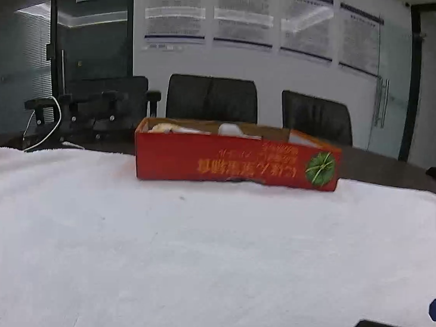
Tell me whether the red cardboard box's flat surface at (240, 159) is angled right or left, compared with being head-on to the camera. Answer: right
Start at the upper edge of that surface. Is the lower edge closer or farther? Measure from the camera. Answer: farther
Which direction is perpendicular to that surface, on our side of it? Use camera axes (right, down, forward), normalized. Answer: [0.16, 0.30, -0.94]
